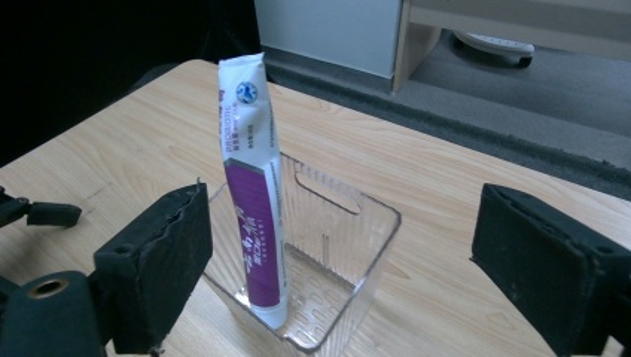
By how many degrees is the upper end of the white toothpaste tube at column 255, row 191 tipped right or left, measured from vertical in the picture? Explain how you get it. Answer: Ends: upper column 240, row 55; lower column 271, row 329
Result: 6° left
